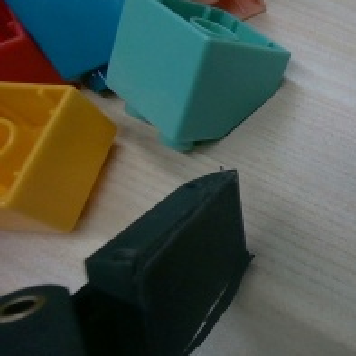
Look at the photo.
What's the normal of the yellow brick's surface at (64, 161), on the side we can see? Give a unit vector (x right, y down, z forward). (0.87, 0.11, -0.49)
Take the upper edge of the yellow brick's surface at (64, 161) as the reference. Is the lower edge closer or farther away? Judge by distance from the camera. Farther away.
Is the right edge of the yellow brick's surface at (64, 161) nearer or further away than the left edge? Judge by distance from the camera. Further away.
